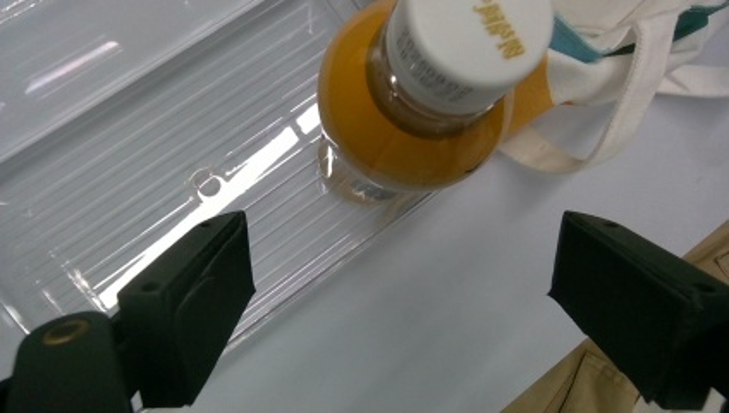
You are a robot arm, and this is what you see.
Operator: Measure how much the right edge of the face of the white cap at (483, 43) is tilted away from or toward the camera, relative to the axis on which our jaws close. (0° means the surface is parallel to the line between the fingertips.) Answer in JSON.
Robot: {"direction": "away", "degrees": 7}
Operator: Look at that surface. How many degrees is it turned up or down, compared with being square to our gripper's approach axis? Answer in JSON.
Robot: {"direction": "up", "degrees": 19}
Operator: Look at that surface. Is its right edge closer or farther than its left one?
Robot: farther
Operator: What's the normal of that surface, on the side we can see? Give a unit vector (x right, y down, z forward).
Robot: [0.12, -0.01, -0.99]
